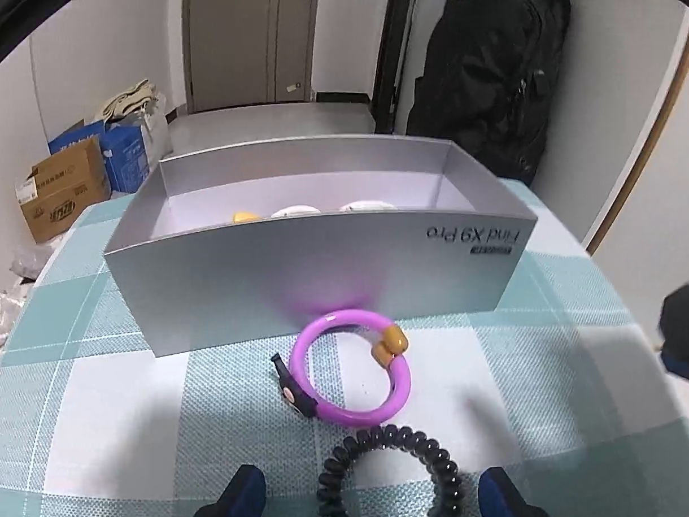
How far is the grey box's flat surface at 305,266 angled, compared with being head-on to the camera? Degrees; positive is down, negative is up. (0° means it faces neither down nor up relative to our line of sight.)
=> 38
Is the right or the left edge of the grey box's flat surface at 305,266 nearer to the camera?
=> Left
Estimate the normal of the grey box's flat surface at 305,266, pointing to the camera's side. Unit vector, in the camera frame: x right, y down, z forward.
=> [0.20, 0.59, -0.78]
